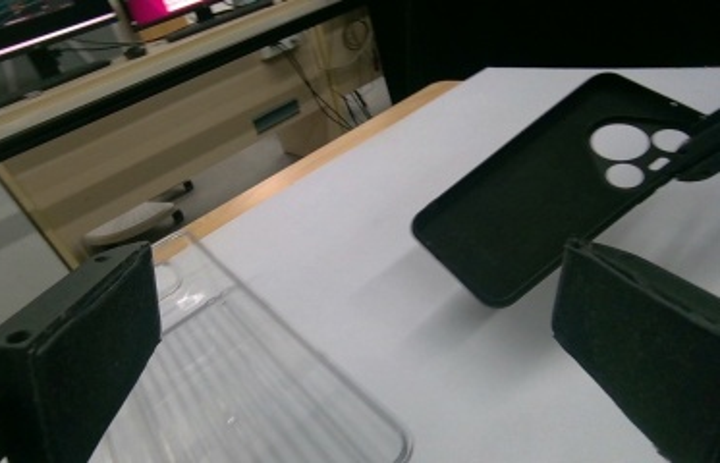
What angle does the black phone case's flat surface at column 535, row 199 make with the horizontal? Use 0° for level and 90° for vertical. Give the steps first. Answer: Normal (right, down, forward): x=-0.19, y=-0.43, z=-0.88
Up: x=-0.23, y=-0.80, z=-0.56
Result: 29°
